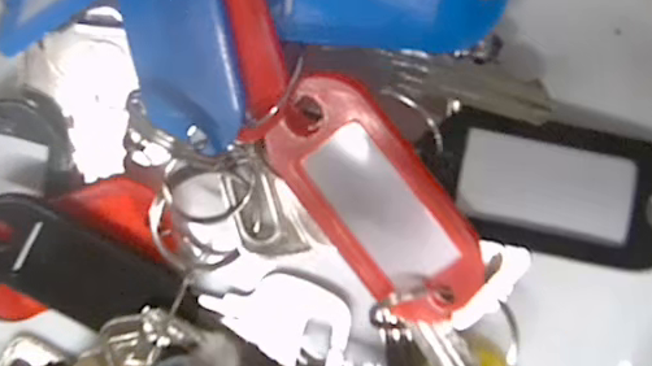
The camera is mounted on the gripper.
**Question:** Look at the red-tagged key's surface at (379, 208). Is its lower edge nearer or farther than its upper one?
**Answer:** Farther.

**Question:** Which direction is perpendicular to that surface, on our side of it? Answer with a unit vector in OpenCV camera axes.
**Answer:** x=-0.04, y=0.33, z=-0.94

